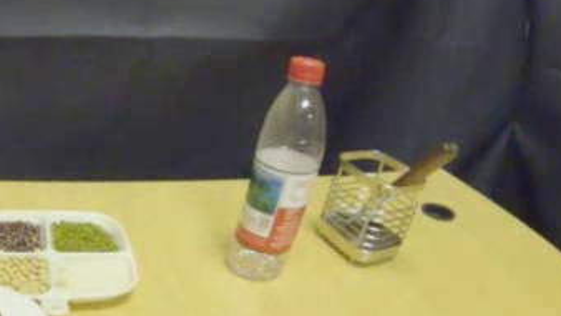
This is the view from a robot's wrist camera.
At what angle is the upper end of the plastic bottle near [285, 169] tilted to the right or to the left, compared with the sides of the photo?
right by 15°
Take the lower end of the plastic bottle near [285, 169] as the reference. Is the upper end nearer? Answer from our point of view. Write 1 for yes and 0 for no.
1
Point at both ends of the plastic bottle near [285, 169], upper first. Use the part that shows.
[307, 56] and [249, 278]
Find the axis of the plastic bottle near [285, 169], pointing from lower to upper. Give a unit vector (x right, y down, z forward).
(0.21, -0.96, -0.19)
